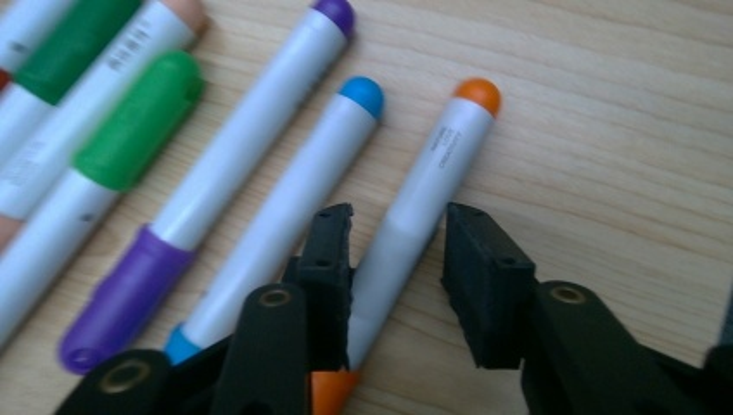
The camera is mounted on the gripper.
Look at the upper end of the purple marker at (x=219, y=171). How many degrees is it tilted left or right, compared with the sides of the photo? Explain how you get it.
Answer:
Ends: upper (x=346, y=2); lower (x=72, y=370)
Result: 37 degrees right
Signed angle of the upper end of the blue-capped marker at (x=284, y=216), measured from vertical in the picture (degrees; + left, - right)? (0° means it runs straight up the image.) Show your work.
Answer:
Ends: upper (x=377, y=84); lower (x=180, y=365)
Result: -35
